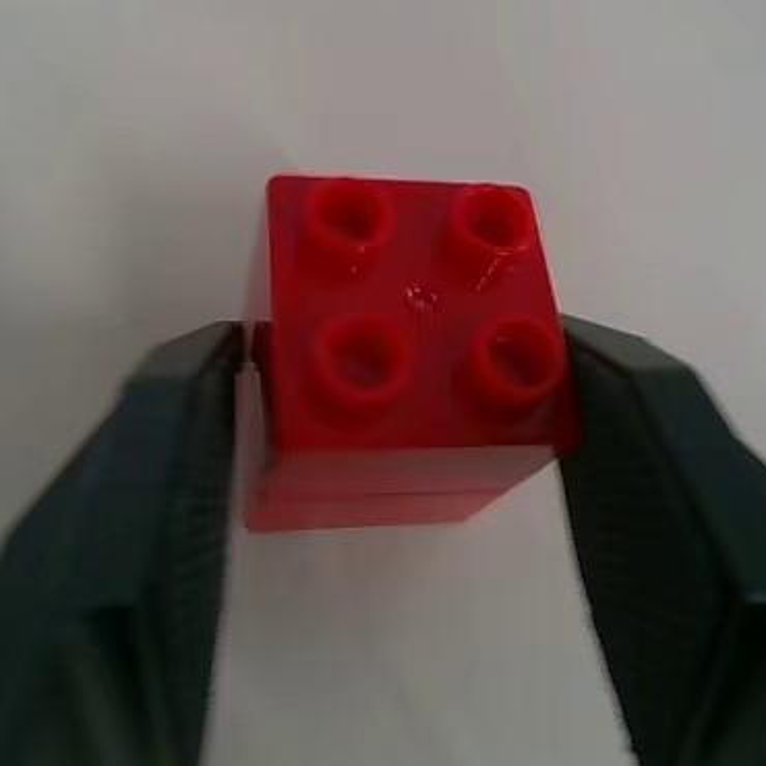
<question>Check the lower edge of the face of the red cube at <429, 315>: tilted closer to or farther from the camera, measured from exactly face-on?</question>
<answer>Closer.</answer>
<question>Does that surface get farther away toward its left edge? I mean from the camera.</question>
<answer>No.</answer>
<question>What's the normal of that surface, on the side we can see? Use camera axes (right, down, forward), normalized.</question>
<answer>[0.19, -0.32, -0.93]</answer>
